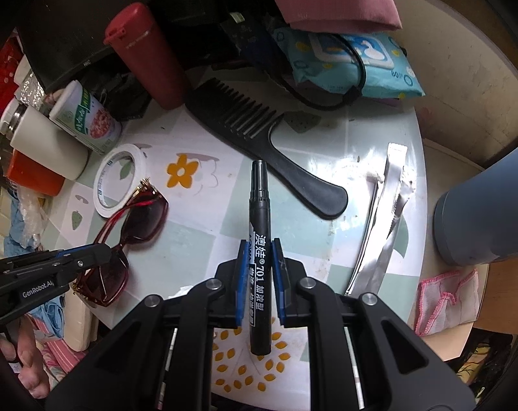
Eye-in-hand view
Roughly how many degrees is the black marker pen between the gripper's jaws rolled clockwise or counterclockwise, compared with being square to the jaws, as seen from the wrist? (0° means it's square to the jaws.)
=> Counterclockwise by 1°
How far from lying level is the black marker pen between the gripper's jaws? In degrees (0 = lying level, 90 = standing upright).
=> 2°
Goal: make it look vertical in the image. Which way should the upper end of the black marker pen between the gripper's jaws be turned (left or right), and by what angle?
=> 0°
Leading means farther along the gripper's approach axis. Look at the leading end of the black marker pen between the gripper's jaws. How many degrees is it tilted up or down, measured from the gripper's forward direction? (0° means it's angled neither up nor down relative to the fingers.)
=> Up by 59°
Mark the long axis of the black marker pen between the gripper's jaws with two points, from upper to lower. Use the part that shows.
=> column 259, row 160 and column 261, row 355
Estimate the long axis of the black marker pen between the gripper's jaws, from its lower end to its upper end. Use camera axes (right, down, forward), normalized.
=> [-0.01, -0.97, 0.24]
